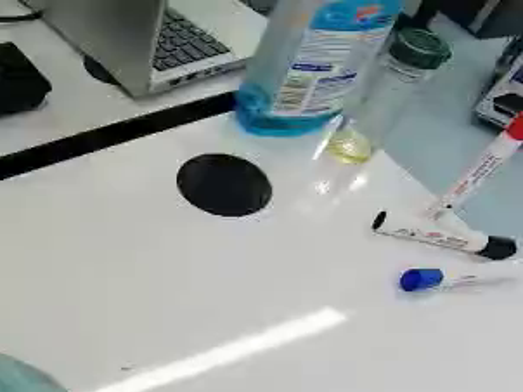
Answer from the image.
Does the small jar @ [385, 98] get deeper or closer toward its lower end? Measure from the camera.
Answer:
Deeper.
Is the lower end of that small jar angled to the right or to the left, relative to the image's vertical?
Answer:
To the left.
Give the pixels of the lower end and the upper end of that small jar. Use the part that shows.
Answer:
[341, 158] and [430, 32]
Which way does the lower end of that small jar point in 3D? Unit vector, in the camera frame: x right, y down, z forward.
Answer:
(-0.37, 0.71, 0.60)
